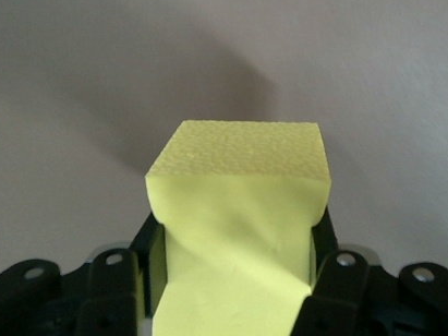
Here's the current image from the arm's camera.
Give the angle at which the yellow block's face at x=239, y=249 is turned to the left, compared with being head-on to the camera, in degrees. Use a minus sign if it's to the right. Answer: 3
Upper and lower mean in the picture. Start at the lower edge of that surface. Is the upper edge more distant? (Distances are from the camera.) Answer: no
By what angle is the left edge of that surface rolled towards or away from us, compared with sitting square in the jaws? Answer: 0°
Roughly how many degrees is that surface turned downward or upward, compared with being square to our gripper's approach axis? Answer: downward by 8°
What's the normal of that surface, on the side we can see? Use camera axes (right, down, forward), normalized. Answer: (-0.09, 0.42, -0.91)
